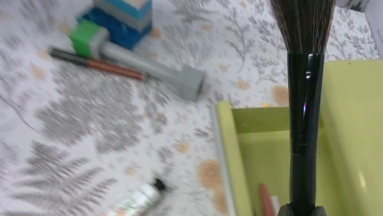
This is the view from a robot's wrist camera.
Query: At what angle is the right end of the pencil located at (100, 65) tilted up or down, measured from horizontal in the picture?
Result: down by 15 degrees
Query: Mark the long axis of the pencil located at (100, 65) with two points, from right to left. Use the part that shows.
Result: (144, 77) and (48, 51)
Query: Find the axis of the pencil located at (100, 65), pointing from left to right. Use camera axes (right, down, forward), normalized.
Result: (0.98, 0.22, -0.01)
